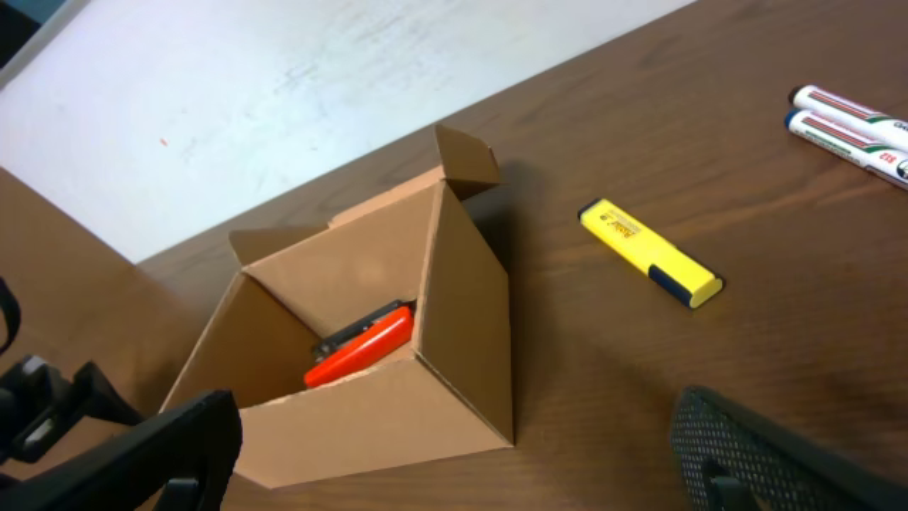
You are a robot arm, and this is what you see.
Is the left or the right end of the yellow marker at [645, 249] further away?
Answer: left
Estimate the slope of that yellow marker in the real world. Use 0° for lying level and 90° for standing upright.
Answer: 0°
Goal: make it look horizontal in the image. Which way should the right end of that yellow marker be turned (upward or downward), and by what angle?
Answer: turn it 37° up
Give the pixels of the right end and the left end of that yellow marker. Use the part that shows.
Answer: [711, 299] and [584, 204]
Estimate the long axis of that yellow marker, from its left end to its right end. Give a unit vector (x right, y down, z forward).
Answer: [0.30, 0.49, -0.82]
